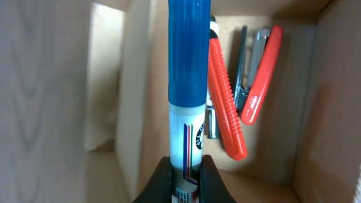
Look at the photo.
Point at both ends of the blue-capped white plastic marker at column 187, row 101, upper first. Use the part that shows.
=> column 188, row 0 and column 185, row 201
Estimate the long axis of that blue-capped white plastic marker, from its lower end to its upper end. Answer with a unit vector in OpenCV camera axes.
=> (0.00, -0.98, -0.20)
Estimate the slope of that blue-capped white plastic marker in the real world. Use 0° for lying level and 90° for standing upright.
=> 9°
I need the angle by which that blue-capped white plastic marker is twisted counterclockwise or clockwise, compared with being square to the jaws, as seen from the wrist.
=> 0°
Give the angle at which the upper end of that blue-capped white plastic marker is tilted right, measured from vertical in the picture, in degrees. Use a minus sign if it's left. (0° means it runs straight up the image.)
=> 1
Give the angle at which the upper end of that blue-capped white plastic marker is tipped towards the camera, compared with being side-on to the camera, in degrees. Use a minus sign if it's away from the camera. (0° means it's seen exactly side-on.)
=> 15
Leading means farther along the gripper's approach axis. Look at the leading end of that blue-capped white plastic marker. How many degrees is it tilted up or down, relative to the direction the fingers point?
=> 75° up
